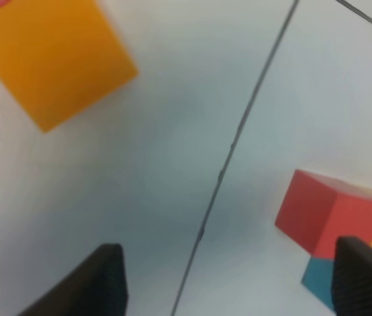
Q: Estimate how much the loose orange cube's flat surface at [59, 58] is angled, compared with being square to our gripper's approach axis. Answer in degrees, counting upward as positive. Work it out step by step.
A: Normal (right, down, forward): [0.38, 0.32, -0.87]
Fingers: [0.05, -0.38, 0.93]
Result: 1
